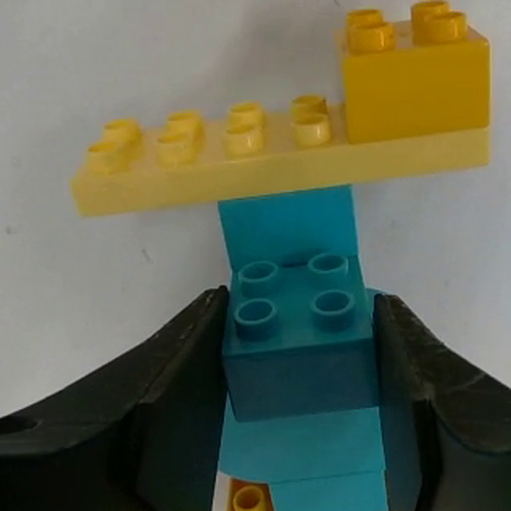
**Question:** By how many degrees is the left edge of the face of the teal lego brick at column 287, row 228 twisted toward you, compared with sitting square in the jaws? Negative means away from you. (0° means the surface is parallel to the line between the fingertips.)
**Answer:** 3

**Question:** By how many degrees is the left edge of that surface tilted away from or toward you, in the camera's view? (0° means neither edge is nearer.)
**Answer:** 0°

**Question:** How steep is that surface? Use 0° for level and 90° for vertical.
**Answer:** 6°

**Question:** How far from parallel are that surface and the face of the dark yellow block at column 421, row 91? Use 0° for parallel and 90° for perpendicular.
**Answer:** 11°

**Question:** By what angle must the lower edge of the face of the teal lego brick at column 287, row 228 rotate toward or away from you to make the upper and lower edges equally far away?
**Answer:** turn it 16° toward me

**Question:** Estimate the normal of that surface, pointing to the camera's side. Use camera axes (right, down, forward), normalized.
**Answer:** [-0.05, 0.32, -0.95]

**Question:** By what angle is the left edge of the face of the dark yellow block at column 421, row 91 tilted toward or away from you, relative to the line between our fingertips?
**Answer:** 3° toward

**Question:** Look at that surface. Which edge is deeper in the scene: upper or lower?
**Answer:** lower

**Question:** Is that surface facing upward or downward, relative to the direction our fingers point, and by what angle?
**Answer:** 23° up

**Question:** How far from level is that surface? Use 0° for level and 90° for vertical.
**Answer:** 6°

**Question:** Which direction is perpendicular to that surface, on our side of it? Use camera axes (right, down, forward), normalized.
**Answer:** [-0.05, 0.49, -0.87]

